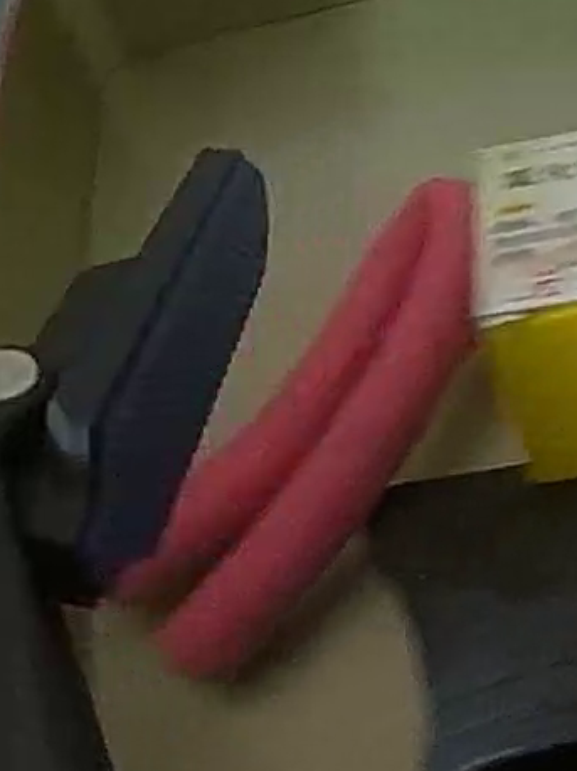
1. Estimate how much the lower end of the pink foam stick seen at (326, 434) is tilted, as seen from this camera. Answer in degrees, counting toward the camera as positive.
6
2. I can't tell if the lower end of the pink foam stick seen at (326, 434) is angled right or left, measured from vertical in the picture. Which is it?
left
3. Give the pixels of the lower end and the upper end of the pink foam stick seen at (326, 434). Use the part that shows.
(169, 670) and (481, 190)
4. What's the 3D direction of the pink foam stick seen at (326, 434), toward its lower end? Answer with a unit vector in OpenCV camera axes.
x=-0.55, y=0.83, z=-0.11
